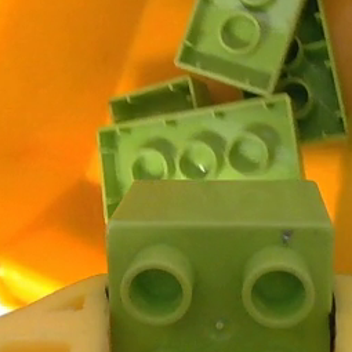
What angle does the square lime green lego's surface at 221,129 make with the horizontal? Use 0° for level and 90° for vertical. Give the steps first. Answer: Normal (right, down, forward): (-0.34, 0.12, -0.93)
Up: (-0.38, 0.01, -0.93)
Result: 7°
